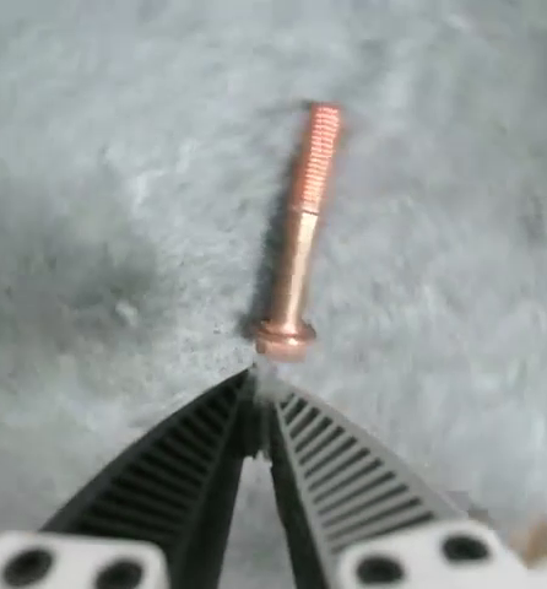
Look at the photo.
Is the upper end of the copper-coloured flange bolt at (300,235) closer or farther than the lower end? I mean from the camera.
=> closer
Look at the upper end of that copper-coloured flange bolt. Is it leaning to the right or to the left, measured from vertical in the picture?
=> to the right
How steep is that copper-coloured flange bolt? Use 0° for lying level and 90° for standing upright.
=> 4 degrees
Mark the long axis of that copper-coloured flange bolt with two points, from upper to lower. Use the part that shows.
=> (324,103) and (278,360)
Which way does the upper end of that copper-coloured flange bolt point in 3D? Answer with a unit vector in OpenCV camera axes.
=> x=0.16, y=-0.95, z=-0.28
